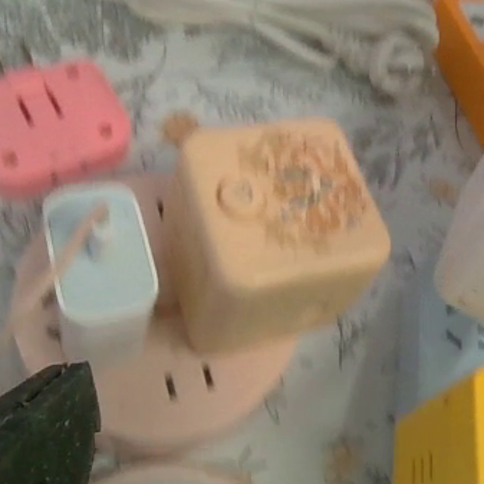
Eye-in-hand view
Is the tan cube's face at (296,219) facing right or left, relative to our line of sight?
Right
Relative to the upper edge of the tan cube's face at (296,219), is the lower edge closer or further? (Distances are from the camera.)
Closer
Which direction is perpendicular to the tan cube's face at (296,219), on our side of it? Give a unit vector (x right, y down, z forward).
(0.20, -0.46, -0.87)
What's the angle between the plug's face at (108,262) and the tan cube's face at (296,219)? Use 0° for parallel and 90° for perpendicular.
1°
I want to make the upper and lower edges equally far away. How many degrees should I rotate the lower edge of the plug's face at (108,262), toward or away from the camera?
Turn it 26° away from the camera
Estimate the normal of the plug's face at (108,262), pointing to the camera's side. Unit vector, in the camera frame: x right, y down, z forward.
(0.20, -0.46, -0.86)
